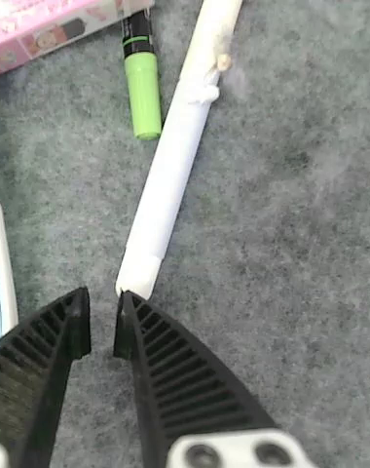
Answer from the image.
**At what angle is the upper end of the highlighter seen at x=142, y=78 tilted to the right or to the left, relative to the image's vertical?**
7° to the left

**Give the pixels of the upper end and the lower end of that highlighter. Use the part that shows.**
x=134, y=11 and x=150, y=139

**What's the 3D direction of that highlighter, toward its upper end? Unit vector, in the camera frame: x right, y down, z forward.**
(-0.12, -0.99, -0.02)

